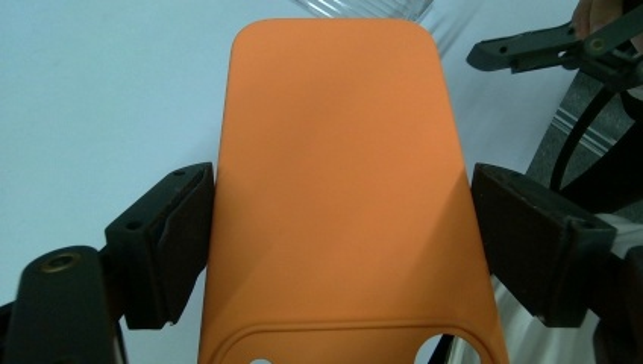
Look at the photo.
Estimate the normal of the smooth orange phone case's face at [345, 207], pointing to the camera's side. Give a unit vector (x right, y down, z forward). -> [0.02, -0.38, -0.93]
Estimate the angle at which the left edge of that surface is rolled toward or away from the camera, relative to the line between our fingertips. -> 1 degree toward the camera.
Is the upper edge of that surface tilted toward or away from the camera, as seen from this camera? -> Away from the camera.
